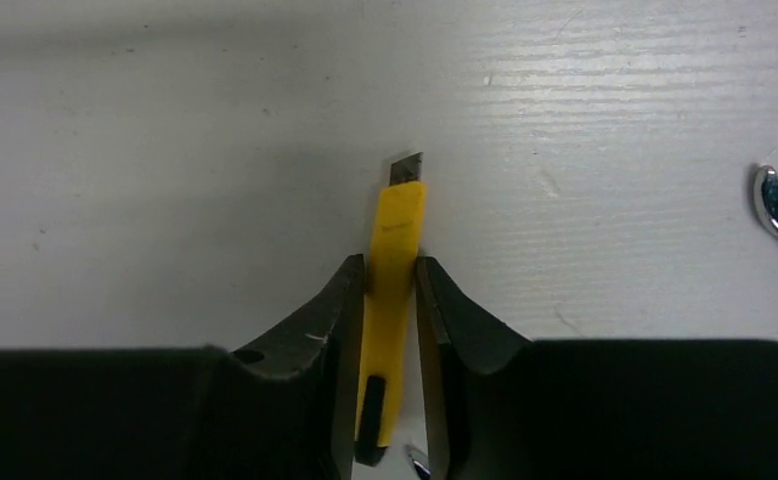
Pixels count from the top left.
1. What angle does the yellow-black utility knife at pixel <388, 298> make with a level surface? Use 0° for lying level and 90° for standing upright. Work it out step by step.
Ends: upper <405, 152>; lower <369, 465>
Axis, lower to upper (right, down, forward): x=0.11, y=-0.96, z=-0.25
Up: x=-0.08, y=0.29, z=-0.95
Result: 3 degrees
